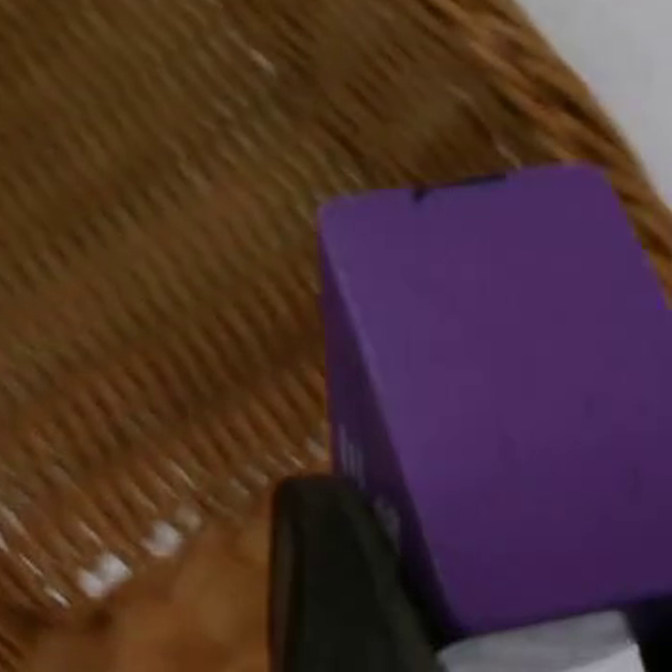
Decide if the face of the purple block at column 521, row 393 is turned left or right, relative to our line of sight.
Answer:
right
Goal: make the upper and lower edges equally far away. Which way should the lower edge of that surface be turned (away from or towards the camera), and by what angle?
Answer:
turn it away from the camera by 24°
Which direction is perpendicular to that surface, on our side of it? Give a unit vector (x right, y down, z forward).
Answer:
(0.13, -0.43, -0.89)
